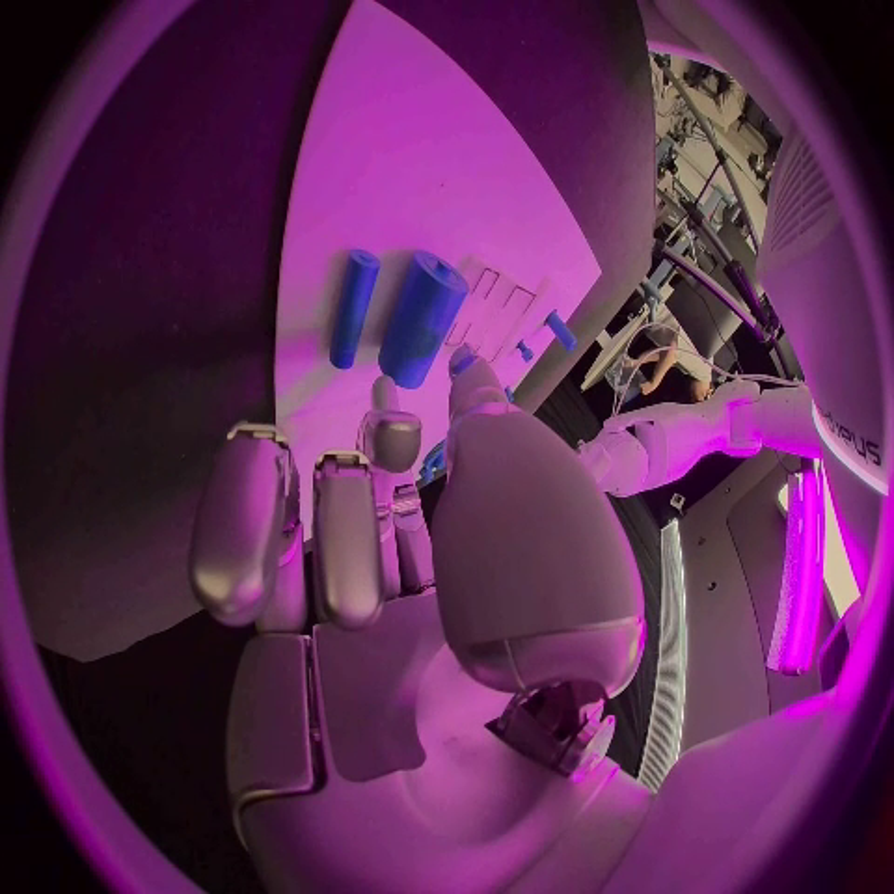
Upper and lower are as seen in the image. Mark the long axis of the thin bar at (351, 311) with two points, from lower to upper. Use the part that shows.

(339, 369) and (366, 253)

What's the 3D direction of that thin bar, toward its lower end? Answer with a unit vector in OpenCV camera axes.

(-0.47, 0.55, 0.70)

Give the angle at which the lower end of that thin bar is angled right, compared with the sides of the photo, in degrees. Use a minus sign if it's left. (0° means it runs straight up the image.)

-13

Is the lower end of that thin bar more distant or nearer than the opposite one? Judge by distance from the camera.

more distant

